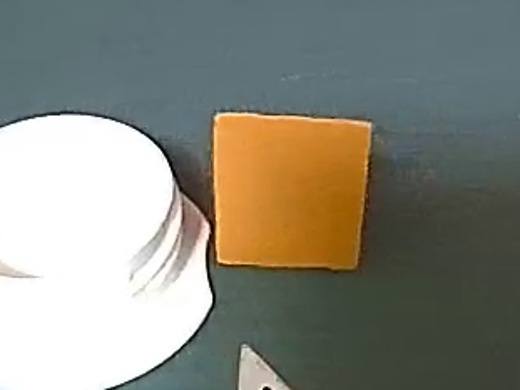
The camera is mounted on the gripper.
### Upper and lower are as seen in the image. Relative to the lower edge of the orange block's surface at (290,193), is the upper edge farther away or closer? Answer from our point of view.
Closer

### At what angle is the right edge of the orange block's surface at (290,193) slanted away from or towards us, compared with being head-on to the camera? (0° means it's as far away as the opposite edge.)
Towards us by 2 degrees

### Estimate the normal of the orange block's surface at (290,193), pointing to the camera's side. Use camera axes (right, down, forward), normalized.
[-0.05, 0.70, -0.71]

